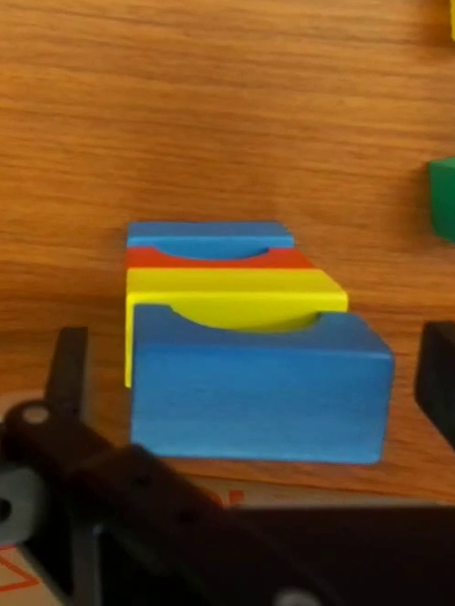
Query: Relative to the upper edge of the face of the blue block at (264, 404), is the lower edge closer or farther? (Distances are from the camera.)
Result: farther
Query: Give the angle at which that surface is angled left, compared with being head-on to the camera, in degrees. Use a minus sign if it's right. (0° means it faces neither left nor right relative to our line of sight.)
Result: -7
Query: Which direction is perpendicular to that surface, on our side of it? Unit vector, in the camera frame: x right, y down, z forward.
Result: [0.06, 0.31, -0.95]
